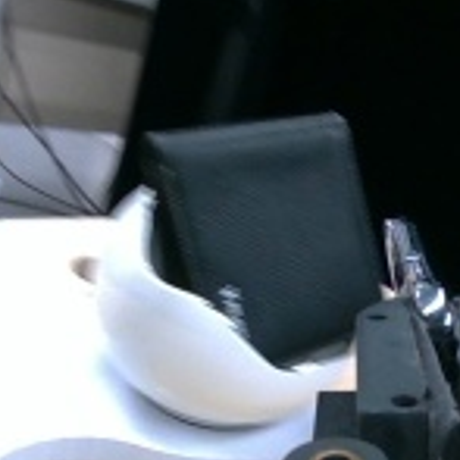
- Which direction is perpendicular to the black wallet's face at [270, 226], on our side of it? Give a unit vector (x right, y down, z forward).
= x=0.37, y=-0.14, z=-0.92
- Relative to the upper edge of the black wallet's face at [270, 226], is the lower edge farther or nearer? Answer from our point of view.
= Nearer
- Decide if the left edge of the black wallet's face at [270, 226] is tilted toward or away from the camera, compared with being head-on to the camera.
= Toward the camera
